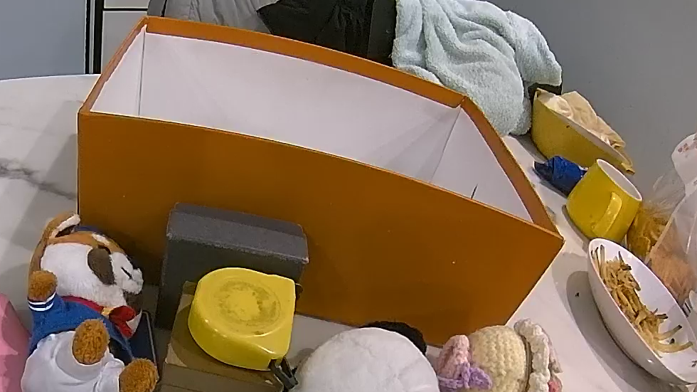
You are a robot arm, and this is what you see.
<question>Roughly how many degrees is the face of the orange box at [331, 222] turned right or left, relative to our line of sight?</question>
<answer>Right by 4°.</answer>
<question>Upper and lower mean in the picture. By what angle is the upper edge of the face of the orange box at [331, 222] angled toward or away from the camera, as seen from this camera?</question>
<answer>Toward the camera by 36°.</answer>
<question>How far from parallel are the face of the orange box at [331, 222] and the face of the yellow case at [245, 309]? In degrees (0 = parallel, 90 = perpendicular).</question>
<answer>89°.</answer>
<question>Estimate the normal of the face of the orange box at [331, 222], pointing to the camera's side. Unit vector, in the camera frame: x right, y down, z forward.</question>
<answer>[0.09, 0.54, -0.84]</answer>
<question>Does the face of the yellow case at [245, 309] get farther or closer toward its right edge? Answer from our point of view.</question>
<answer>Farther.</answer>
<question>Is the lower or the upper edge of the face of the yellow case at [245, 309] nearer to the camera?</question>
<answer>The lower edge.</answer>
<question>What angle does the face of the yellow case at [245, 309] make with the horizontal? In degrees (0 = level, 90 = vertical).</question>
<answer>1°.</answer>
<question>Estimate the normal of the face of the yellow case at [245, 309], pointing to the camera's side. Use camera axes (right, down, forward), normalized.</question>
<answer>[0.35, -0.80, -0.49]</answer>
